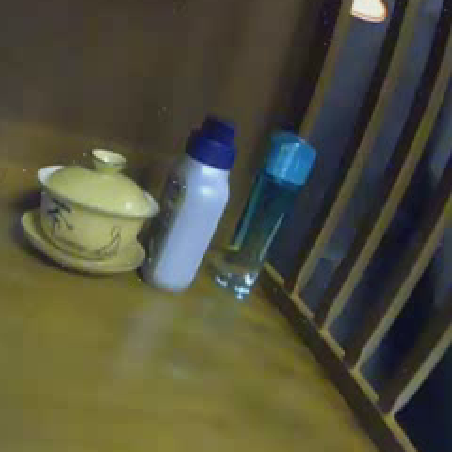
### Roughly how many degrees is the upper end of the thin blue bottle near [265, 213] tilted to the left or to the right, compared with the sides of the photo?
To the right by 25°.

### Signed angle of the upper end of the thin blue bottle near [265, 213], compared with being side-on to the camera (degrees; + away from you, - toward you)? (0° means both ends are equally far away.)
-17

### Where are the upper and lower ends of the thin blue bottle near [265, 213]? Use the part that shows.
[299, 134] and [226, 292]

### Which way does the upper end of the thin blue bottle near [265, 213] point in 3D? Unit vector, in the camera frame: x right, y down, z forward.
(0.37, -0.87, -0.32)

